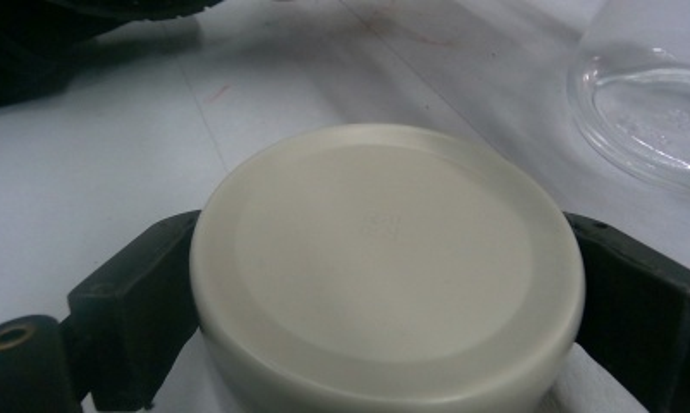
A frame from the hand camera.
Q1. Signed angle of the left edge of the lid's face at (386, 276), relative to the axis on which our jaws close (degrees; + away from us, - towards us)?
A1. 1

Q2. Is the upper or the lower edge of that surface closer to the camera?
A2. The lower edge

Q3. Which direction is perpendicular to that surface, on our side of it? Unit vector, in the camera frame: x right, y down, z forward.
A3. x=0.00, y=-0.67, z=-0.74

